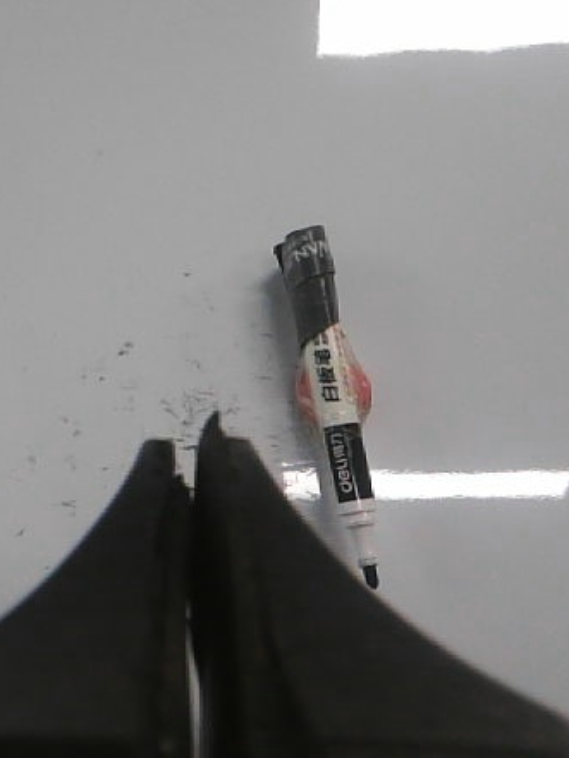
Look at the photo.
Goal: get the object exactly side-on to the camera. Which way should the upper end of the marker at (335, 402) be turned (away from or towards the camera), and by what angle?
turn it 5° towards the camera
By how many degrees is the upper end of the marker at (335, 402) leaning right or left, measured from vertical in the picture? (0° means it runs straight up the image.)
11° left
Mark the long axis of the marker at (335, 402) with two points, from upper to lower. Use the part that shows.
(301, 228) and (371, 588)
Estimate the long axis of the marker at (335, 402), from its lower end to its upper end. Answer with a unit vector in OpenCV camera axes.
x=-0.17, y=-0.98, z=0.13
